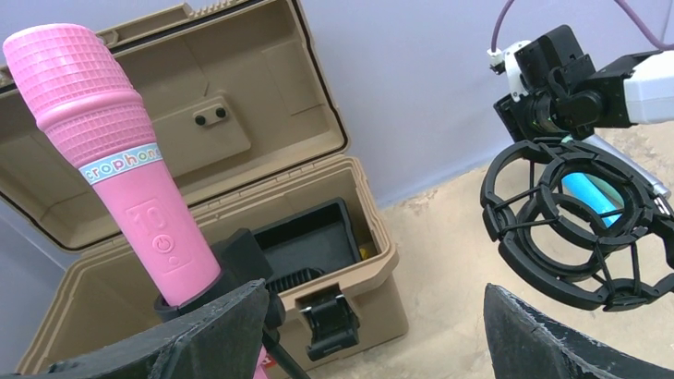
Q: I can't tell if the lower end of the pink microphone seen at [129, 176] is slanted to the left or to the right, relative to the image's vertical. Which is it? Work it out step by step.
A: Ends: lower [201, 293]; upper [36, 26]
Result: to the right
